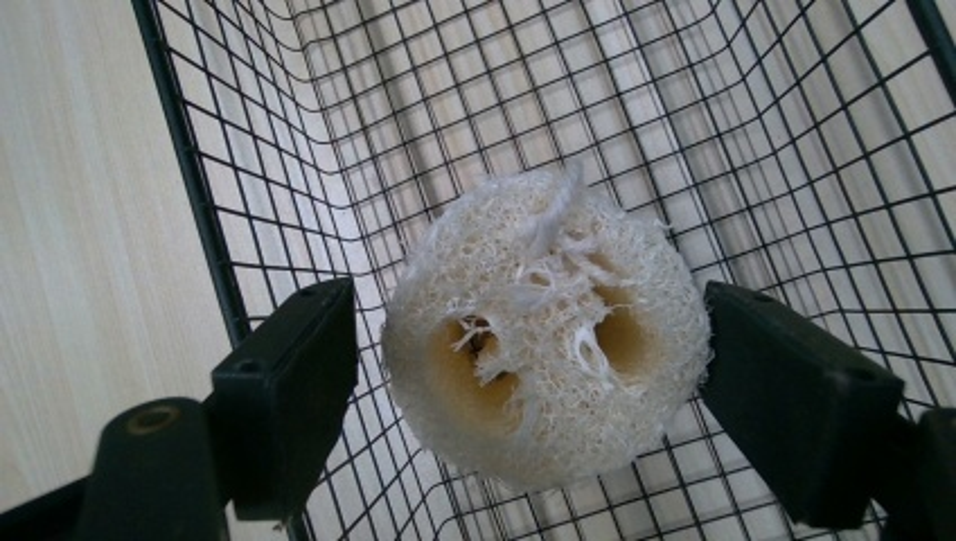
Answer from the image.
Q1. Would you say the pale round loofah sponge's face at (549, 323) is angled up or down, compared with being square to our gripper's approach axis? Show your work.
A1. Normal (right, down, forward): [-0.01, 0.14, -0.99]
Fingers: [-0.01, -0.31, 0.95]
Result: Up

